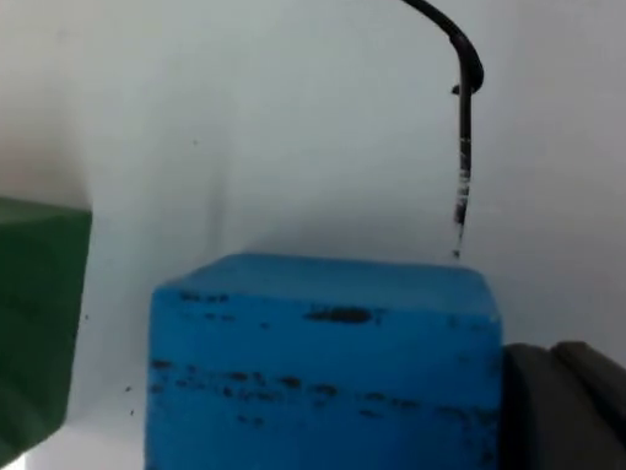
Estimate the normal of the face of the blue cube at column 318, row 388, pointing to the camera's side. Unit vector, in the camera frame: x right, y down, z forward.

[-0.18, 0.01, -0.98]

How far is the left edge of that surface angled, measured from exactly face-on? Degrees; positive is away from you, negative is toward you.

11

